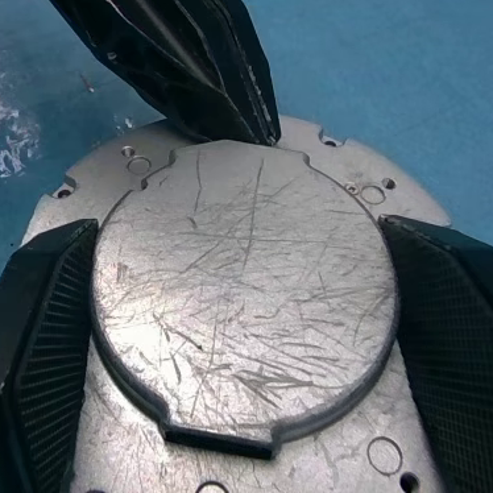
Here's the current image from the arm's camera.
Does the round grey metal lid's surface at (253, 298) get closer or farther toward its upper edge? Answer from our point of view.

farther

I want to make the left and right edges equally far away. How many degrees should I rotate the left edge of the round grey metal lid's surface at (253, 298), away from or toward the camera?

turn it away from the camera by 5 deg

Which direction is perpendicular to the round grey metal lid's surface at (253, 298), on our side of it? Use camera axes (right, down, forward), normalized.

x=0.06, y=-0.55, z=-0.83

